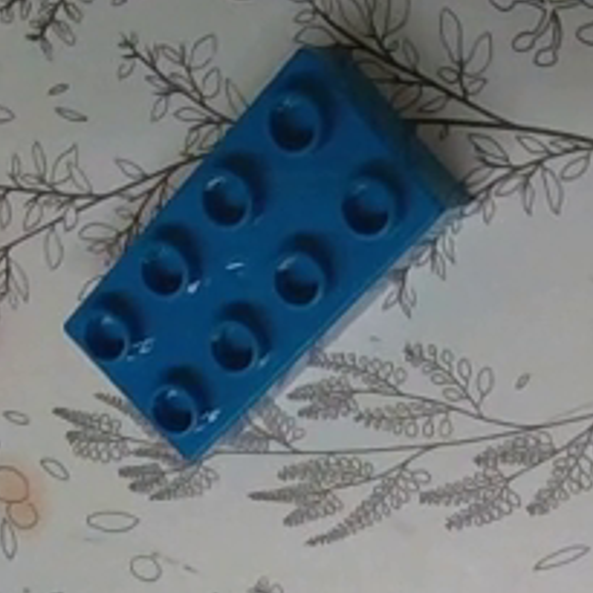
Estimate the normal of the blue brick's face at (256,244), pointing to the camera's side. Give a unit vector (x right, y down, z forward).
[-0.39, 0.14, -0.91]

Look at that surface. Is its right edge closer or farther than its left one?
closer

